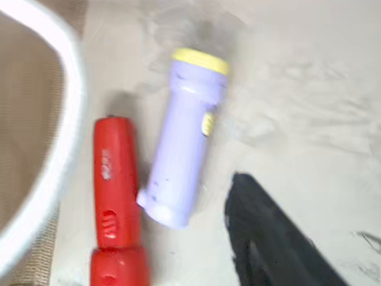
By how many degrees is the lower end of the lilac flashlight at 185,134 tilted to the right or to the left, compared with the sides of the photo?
to the left by 12 degrees
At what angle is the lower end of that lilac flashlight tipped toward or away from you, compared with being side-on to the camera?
away from me by 5 degrees
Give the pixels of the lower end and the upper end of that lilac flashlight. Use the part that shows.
166,225 and 202,52
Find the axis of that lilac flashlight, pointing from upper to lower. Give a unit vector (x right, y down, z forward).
[-0.26, 0.96, 0.10]
